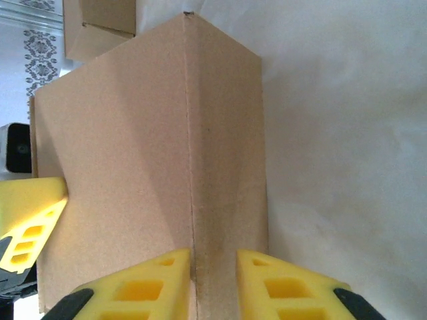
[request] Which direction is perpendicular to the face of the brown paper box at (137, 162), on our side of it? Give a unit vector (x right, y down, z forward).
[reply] (-0.59, 0.02, -0.80)
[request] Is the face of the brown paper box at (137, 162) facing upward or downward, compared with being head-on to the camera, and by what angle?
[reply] downward by 2 deg
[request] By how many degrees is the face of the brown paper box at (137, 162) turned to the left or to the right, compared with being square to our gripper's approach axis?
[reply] to the left by 39 deg
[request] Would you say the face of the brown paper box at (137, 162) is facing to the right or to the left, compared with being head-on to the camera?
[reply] to the left
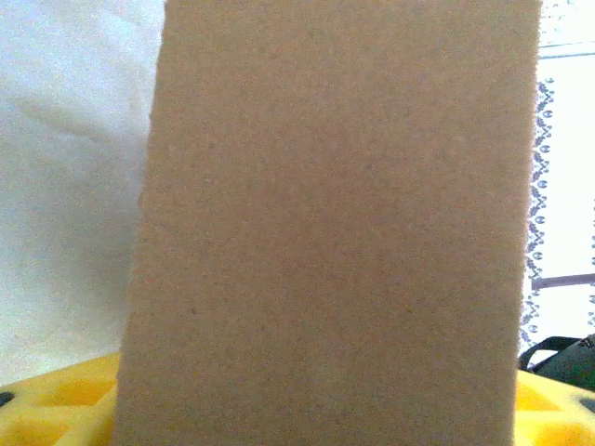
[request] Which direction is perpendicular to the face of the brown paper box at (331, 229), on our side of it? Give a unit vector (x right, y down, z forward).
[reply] (-0.02, -0.02, -1.00)
